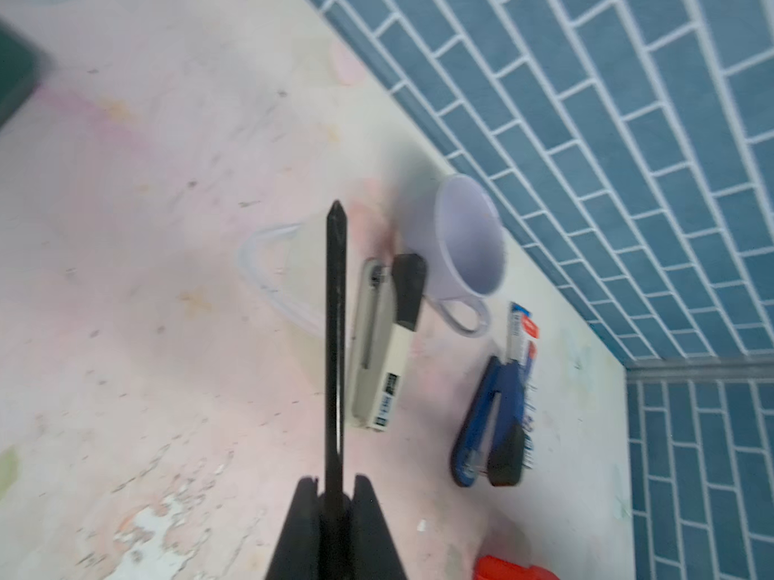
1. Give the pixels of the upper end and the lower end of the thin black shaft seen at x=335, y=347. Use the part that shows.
x=336, y=200 and x=333, y=519
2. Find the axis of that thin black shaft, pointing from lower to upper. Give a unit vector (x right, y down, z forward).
x=0.00, y=-1.00, z=0.03
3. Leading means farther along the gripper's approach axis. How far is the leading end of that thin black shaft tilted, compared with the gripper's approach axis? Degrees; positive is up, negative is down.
58
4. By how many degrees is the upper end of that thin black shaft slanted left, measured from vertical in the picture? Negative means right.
-1
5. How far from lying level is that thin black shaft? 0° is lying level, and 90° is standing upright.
8°
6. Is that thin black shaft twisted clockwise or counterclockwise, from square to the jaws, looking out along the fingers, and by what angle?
clockwise by 1°
